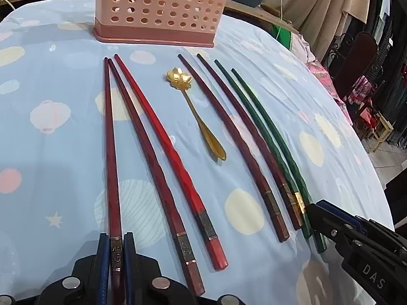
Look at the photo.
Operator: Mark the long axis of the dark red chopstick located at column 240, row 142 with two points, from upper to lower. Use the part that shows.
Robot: column 178, row 54 and column 285, row 240
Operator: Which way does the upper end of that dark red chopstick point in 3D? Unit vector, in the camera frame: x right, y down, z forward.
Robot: [-0.37, -0.78, 0.51]
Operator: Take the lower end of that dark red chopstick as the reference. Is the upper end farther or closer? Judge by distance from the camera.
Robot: Farther
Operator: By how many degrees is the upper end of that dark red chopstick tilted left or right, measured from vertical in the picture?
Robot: Left by 30 degrees
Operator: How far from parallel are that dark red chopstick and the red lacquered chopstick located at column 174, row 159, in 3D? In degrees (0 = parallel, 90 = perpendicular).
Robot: 6 degrees
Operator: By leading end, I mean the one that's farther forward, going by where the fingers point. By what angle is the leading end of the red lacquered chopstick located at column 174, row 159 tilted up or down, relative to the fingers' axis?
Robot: Up by 45 degrees
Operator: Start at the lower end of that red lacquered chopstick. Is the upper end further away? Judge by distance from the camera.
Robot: Yes
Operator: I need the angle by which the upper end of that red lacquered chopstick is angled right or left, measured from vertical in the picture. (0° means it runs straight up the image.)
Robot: Left by 27 degrees
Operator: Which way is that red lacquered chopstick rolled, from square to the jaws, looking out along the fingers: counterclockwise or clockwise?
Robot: Counterclockwise
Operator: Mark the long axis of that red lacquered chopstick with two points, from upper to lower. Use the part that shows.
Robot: column 115, row 54 and column 222, row 269
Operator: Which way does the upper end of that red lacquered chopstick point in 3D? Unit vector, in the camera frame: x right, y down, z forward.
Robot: [-0.45, -0.78, 0.44]
